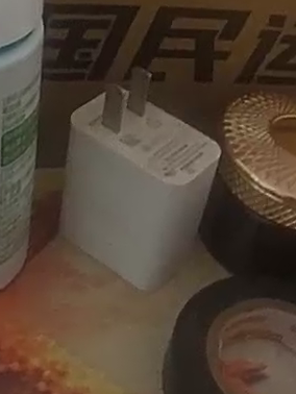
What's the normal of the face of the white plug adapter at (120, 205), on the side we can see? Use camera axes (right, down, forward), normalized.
[-0.56, 0.48, -0.68]
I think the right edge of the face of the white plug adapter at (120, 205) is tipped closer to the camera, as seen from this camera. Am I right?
yes
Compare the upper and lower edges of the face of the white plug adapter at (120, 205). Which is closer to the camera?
upper
